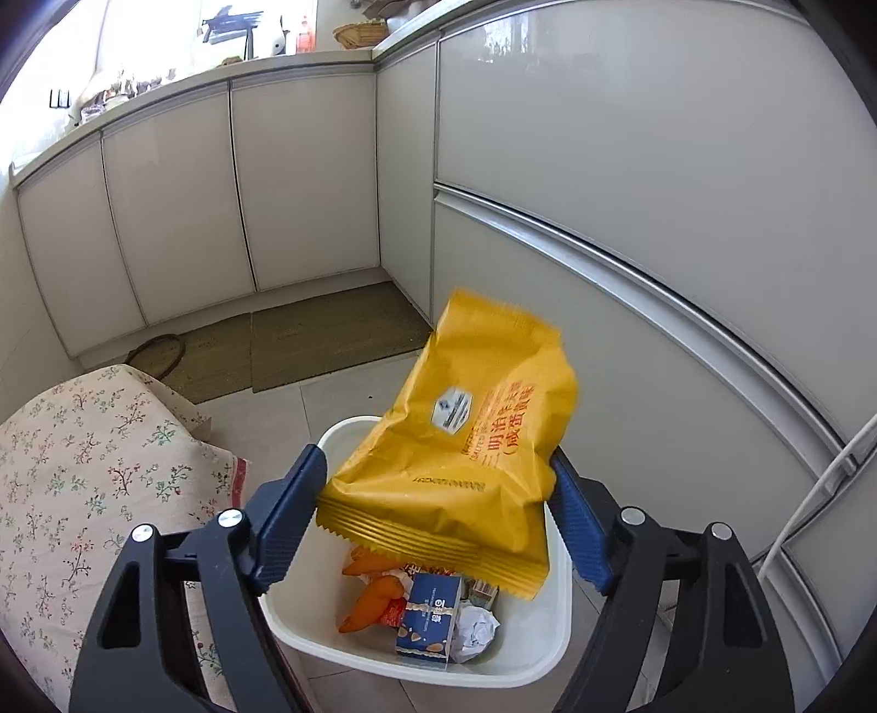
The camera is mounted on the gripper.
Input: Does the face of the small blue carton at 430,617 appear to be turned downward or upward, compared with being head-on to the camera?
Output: up
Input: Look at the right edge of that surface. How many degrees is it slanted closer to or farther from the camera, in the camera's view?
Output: closer by 17 degrees
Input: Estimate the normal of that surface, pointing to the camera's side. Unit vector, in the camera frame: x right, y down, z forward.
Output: (-0.27, -0.80, -0.54)
